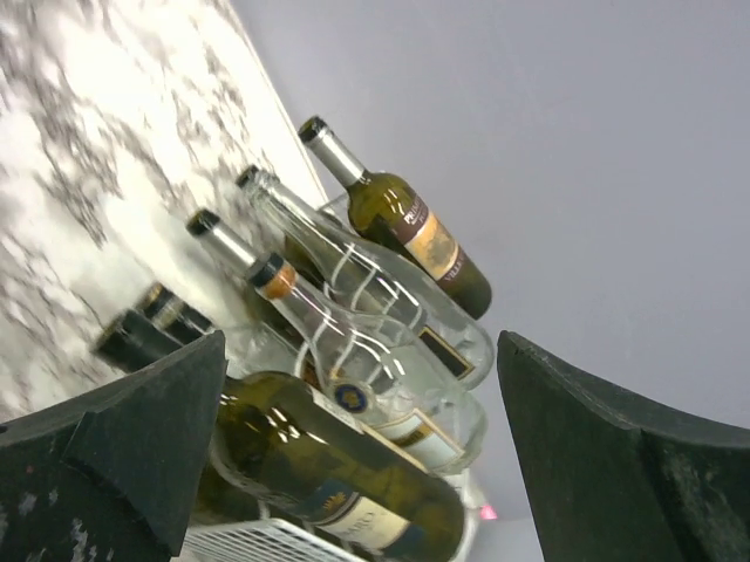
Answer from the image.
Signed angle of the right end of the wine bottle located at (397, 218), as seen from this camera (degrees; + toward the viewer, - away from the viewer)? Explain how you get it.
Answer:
Ends: right (490, 307); left (302, 126)
Axis, left to right (right, down, forward): x=0.71, y=0.62, z=0.35
Result: -19
